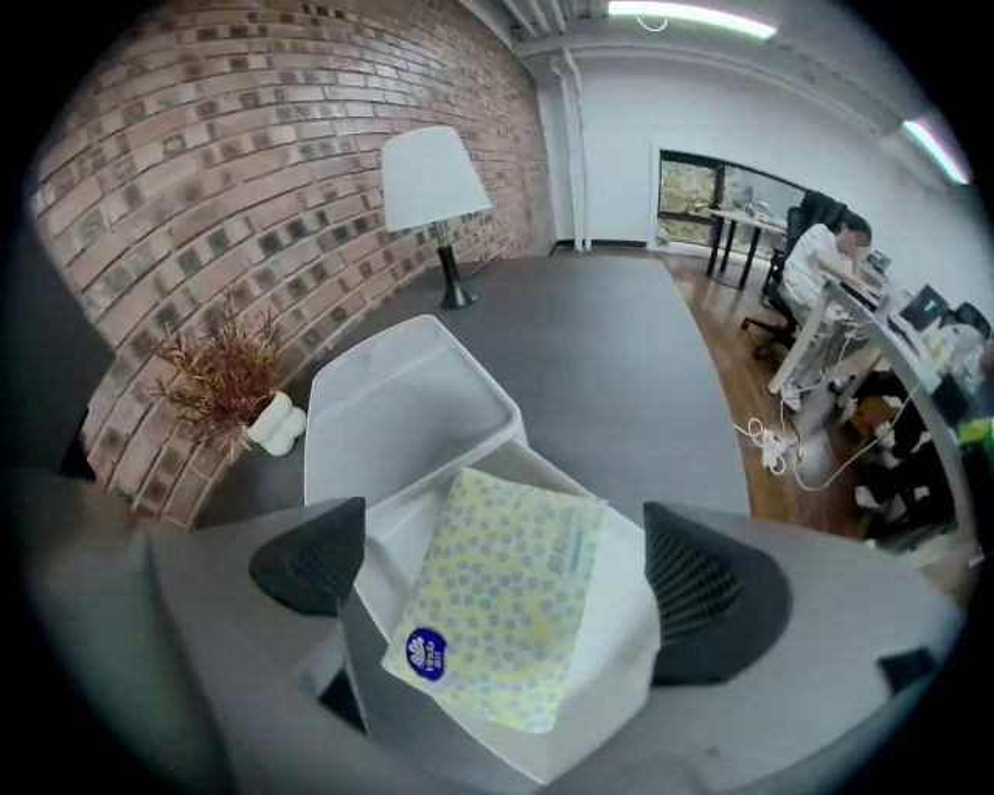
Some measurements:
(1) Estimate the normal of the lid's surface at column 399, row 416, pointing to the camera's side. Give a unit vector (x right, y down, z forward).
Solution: [-0.17, -0.64, -0.75]
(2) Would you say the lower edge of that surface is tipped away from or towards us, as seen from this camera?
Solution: Towards.
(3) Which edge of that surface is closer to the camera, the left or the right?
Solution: Right.
